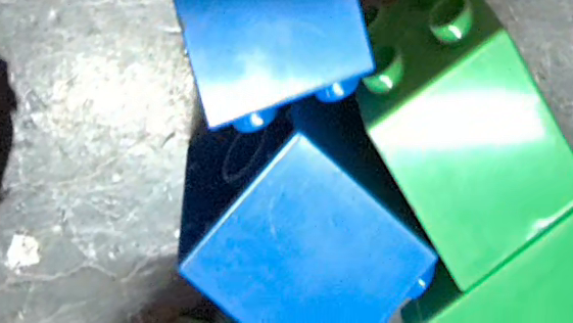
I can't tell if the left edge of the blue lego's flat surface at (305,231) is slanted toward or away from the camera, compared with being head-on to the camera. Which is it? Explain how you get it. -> Normal (right, down, forward): (0.09, 0.58, -0.81)
Result: Toward the camera
